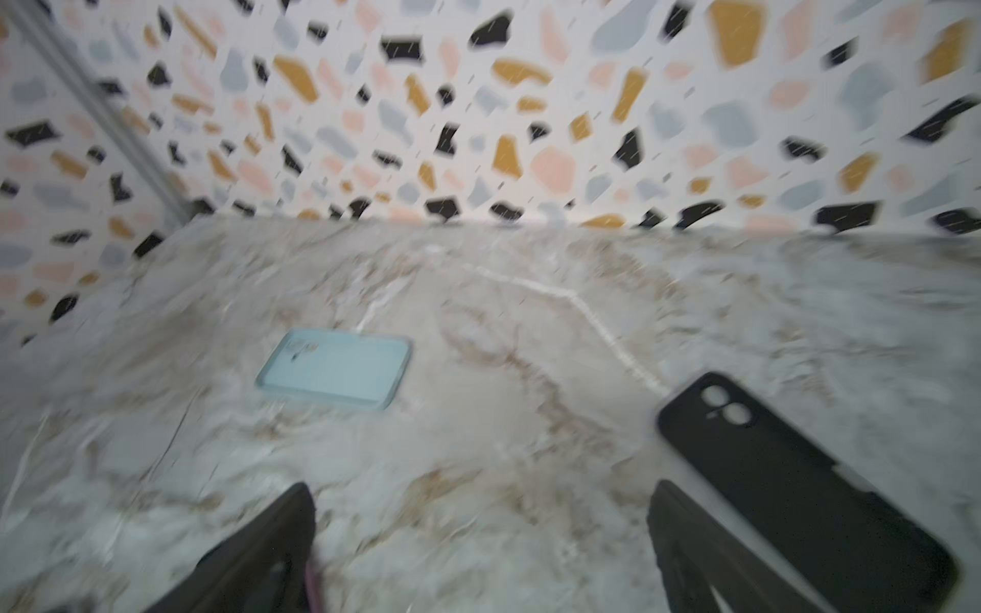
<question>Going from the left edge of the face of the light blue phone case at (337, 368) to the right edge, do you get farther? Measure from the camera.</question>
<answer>no</answer>
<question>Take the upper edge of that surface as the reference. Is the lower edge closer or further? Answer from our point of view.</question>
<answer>closer</answer>
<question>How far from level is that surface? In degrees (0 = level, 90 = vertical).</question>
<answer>0°</answer>
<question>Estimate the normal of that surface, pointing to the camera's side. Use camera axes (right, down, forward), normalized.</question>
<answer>[-0.13, -0.69, -0.71]</answer>
